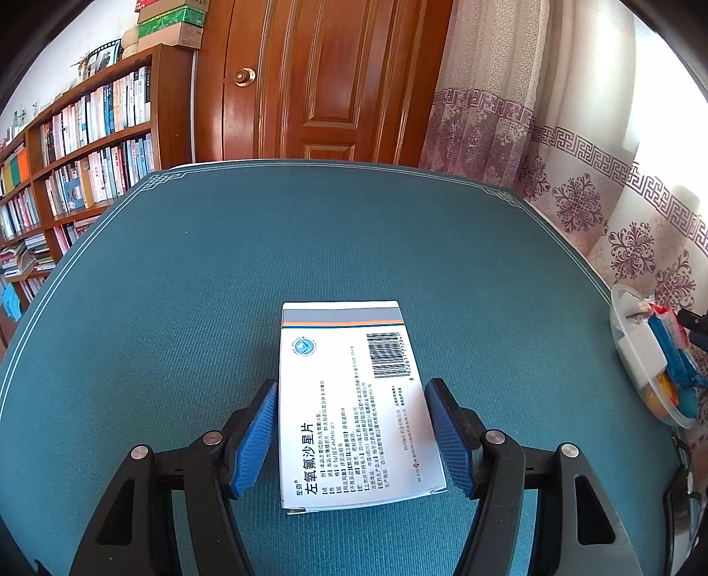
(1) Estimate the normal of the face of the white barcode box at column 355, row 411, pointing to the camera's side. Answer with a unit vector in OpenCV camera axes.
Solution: x=0.14, y=-0.68, z=-0.72
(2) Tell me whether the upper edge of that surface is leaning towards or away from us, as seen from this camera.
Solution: away
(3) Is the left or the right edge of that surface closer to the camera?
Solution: left
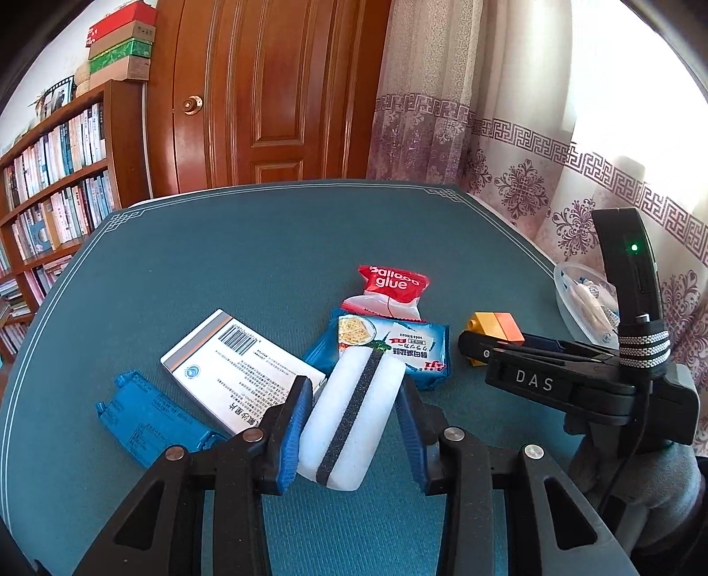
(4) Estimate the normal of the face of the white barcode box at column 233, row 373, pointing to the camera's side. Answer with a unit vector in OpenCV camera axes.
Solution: x=0.11, y=-0.77, z=-0.62
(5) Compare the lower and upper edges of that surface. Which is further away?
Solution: upper
